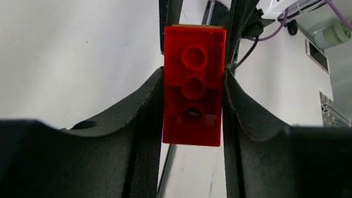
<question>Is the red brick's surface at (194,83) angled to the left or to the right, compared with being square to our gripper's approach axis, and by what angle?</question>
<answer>Left by 1°.</answer>
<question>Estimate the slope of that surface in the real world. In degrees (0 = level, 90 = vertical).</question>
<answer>54°.</answer>
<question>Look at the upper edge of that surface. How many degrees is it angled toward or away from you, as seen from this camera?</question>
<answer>Toward by 14°.</answer>
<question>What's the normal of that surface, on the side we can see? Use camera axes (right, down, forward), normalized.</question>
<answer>x=-0.12, y=0.30, z=-0.95</answer>
